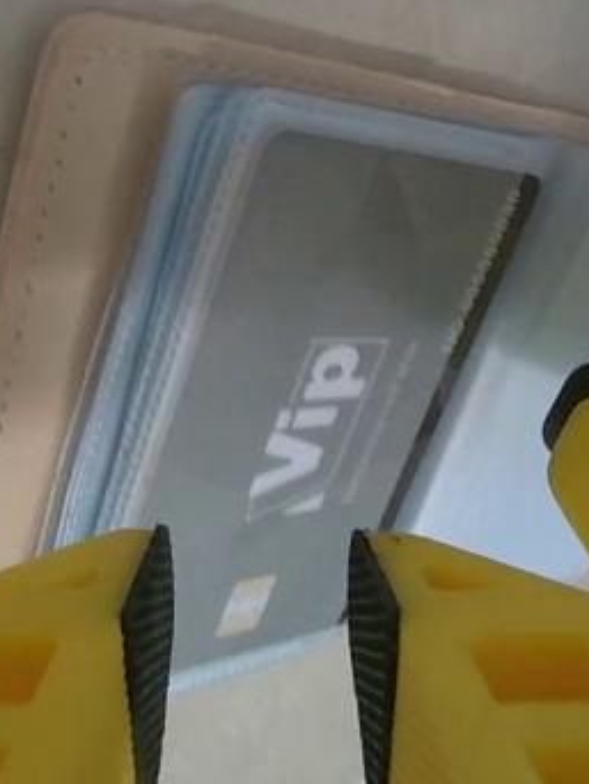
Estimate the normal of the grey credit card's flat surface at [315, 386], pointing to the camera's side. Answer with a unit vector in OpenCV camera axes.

[0.58, 0.52, -0.63]

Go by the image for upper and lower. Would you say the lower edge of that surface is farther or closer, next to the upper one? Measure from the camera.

Farther.

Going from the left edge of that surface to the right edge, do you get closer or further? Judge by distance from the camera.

Further.

